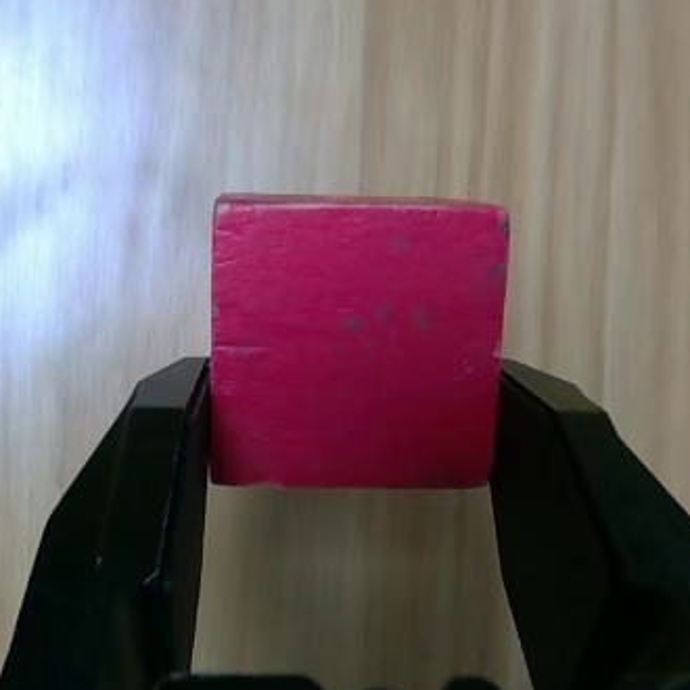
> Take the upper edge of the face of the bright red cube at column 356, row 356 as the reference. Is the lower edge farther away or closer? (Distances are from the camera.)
farther away
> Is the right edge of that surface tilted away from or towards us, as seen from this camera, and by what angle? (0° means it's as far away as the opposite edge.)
away by 6 degrees
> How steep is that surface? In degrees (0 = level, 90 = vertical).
10 degrees
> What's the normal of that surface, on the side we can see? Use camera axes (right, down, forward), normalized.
x=0.09, y=0.18, z=-0.98
